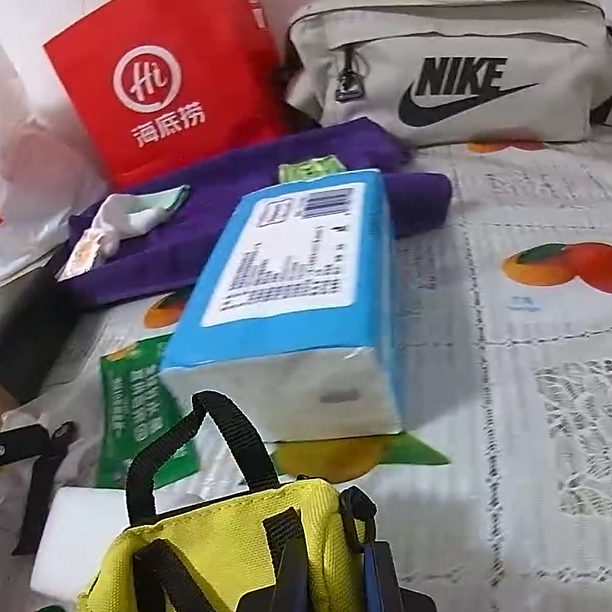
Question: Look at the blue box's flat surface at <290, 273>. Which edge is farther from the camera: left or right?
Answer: Left.

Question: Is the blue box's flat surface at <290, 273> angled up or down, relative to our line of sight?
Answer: Up.

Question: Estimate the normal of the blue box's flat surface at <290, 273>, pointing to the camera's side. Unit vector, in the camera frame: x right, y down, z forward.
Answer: [-0.28, -0.75, -0.60]

